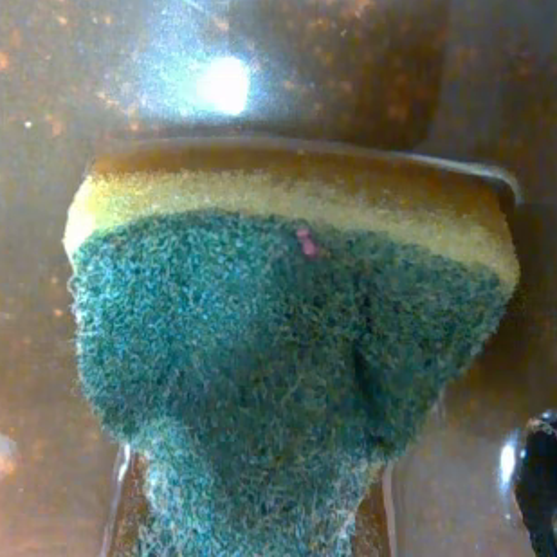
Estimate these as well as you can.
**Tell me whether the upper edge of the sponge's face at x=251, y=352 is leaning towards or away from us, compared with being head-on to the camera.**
Towards

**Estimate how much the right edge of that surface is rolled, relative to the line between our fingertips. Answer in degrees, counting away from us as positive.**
-6

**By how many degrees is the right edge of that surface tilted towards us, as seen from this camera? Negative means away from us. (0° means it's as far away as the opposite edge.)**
5

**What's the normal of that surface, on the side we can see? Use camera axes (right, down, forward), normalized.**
[-0.04, 0.34, -0.94]

